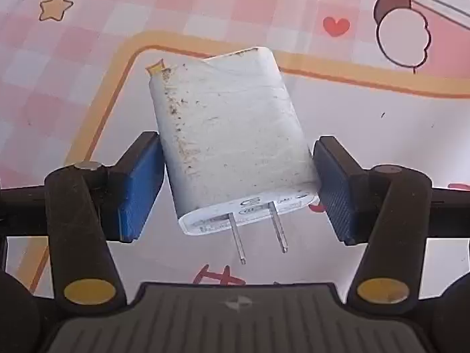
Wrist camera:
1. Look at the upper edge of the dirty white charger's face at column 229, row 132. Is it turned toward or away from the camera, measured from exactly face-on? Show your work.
Normal (right, down, forward): [-0.02, -0.35, -0.94]
Result: away from the camera
